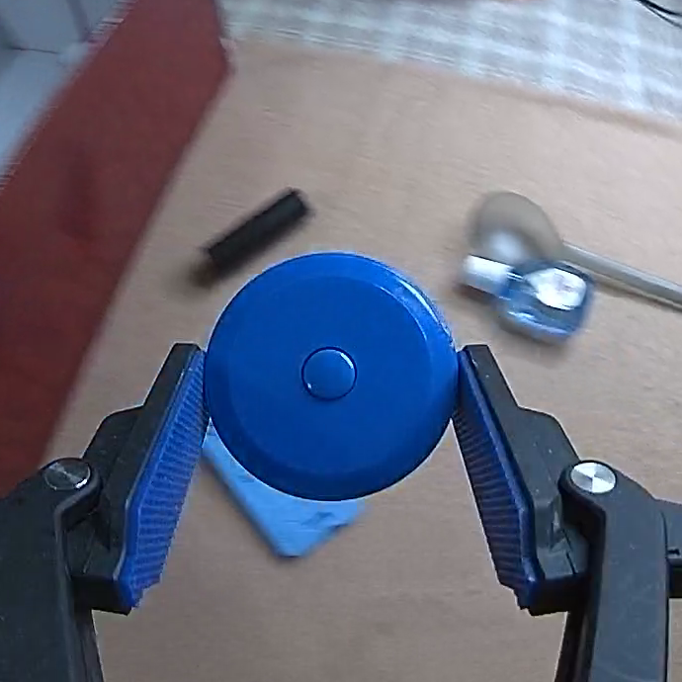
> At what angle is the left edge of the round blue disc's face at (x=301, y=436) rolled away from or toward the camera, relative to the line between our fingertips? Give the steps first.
Normal (right, down, forward): (-0.06, 0.00, -1.00)
Line between the fingertips: (1.00, 0.00, 0.02)
Result: 5° away from the camera
